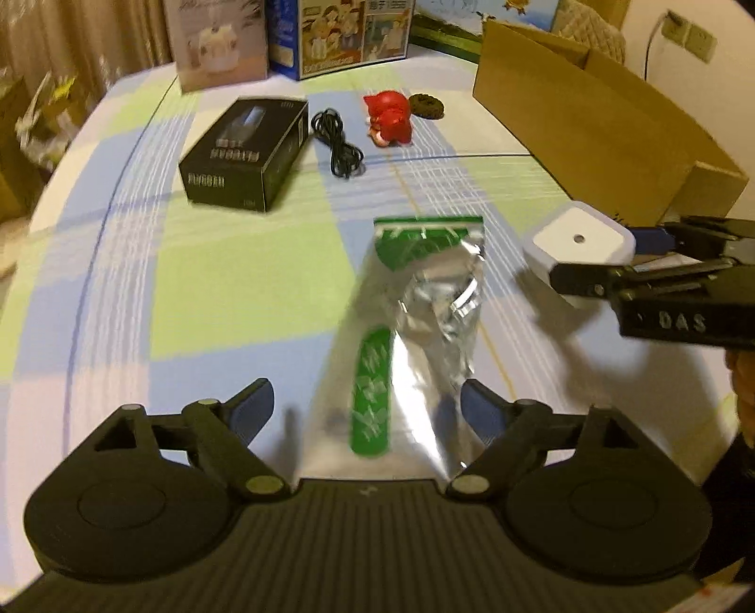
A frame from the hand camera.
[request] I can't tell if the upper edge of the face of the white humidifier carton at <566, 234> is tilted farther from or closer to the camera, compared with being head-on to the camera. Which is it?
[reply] Farther
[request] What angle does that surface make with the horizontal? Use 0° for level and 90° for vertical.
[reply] 26°
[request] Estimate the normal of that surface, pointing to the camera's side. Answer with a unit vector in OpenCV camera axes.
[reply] (-0.35, -0.56, -0.75)
